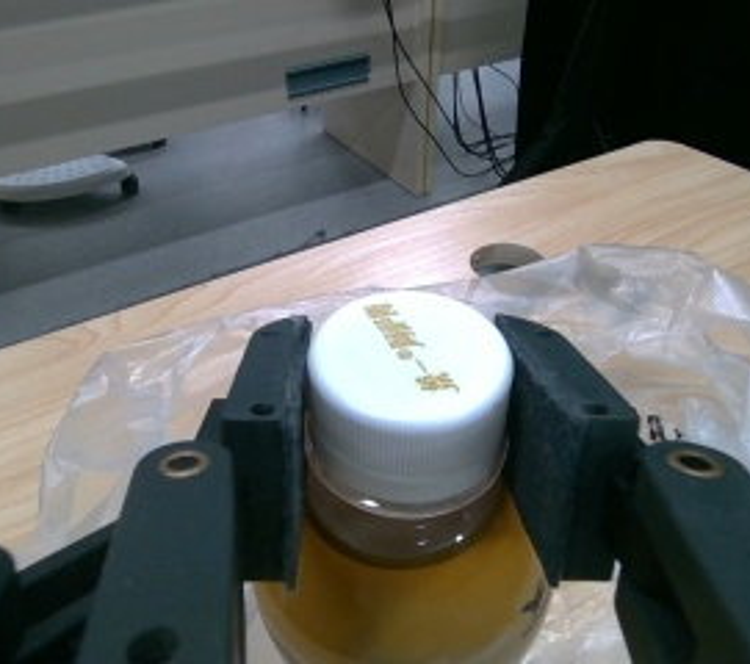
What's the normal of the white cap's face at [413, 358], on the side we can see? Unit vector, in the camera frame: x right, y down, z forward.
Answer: x=0.04, y=-0.77, z=-0.64
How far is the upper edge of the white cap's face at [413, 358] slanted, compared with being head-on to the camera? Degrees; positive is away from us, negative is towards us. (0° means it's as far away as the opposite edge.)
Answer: 48
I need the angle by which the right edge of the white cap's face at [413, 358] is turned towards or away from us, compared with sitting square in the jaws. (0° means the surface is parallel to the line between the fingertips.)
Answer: 0°.
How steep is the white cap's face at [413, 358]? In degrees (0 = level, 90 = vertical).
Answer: 2°.
